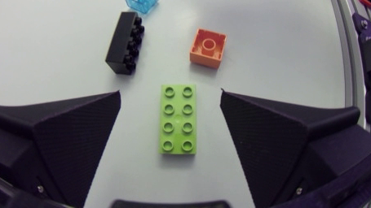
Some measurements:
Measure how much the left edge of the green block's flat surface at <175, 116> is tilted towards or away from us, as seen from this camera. 3° away from us
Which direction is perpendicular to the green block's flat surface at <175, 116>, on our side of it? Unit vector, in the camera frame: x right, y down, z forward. x=0.00, y=-0.20, z=-0.98
